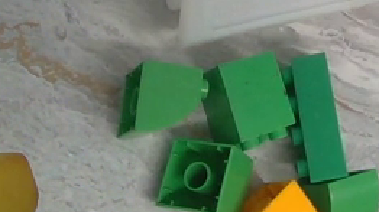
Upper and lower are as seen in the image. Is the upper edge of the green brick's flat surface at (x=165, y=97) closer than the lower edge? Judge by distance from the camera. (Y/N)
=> N
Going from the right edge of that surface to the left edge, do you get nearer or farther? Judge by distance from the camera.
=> Nearer
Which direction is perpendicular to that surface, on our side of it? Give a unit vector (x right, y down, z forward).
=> [0.34, -0.13, -0.93]
